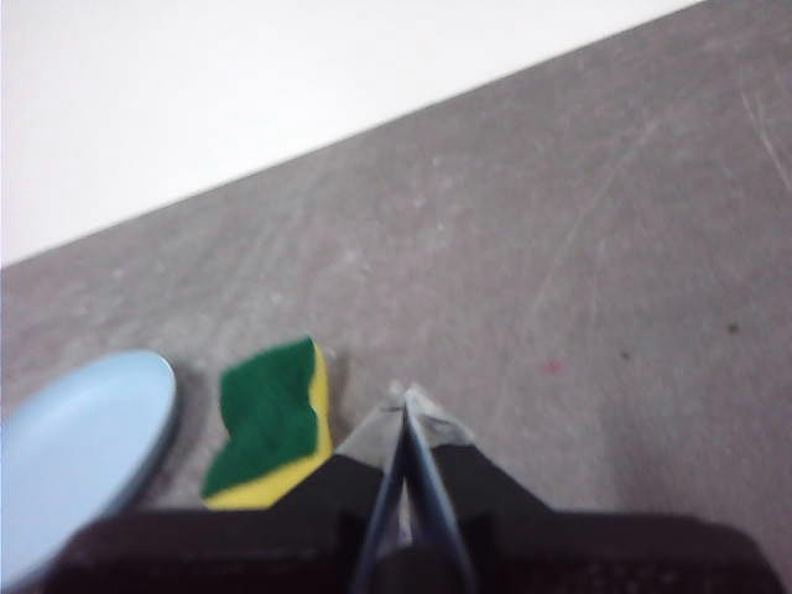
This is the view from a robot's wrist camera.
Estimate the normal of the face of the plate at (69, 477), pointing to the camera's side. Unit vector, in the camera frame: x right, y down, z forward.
x=-0.38, y=-0.74, z=-0.55
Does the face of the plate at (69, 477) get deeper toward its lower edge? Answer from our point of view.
nope
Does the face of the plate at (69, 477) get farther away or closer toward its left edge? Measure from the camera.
farther away
